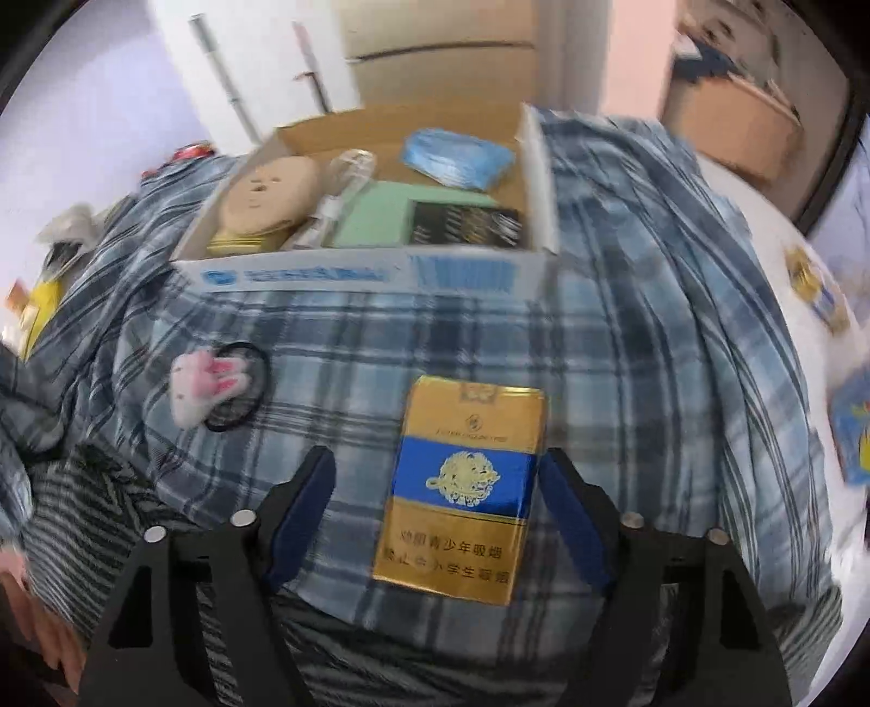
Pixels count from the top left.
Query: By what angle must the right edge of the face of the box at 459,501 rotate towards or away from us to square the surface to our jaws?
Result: turn it 5° away from us
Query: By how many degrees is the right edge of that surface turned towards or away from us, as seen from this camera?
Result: 0°
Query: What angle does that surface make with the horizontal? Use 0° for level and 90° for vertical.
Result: 5°
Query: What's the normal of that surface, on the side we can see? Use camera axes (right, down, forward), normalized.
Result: x=-0.07, y=-0.52, z=-0.85
